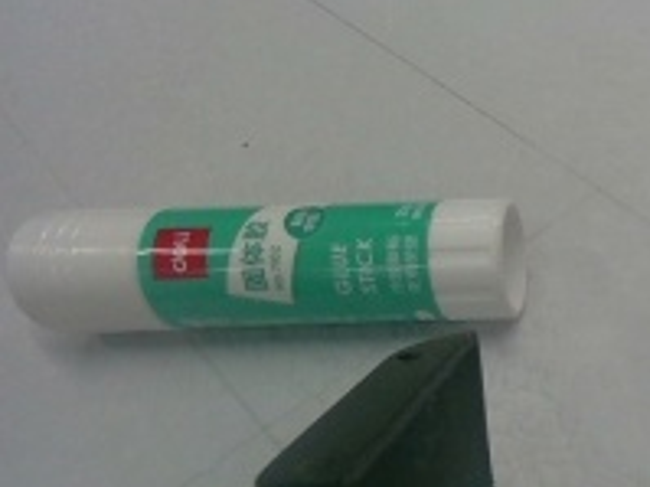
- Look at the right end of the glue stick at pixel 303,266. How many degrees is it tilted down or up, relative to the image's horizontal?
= up by 2°
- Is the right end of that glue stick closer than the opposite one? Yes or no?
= yes
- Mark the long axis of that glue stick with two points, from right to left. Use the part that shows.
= 522,258 and 8,278
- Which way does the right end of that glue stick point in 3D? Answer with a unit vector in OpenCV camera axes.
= [0.90, -0.07, -0.43]
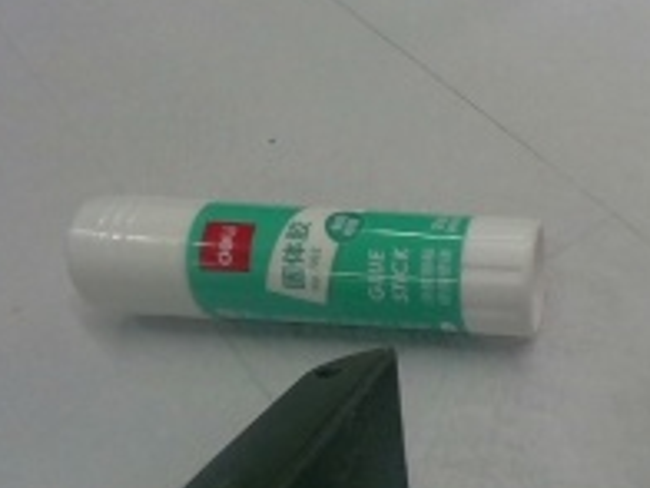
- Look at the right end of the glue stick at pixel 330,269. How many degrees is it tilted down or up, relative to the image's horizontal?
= down by 3°
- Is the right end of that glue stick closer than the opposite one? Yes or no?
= yes
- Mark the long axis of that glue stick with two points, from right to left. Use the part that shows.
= 543,281 and 67,255
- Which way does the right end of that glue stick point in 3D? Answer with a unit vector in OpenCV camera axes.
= [0.93, 0.03, -0.38]
